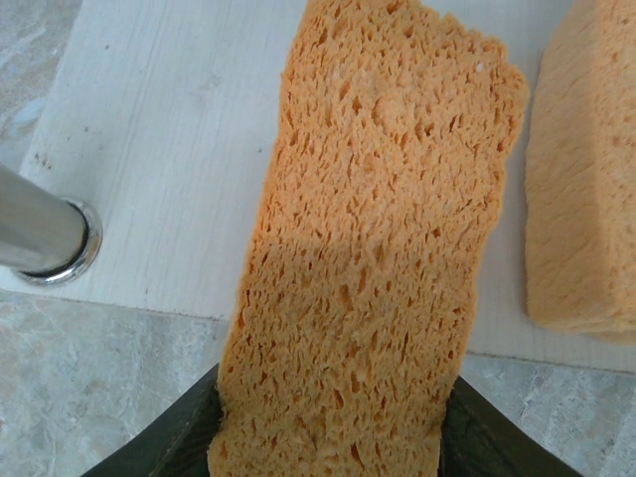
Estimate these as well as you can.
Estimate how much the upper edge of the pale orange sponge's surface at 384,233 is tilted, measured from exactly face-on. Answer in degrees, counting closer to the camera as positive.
-1
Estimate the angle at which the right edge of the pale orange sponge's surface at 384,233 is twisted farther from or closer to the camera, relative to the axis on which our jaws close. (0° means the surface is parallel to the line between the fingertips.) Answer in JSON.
{"direction": "closer", "degrees": 1}
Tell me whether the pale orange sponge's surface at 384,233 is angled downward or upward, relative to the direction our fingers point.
Up
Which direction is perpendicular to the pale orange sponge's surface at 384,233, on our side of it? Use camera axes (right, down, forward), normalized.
(-0.05, -0.01, -1.00)
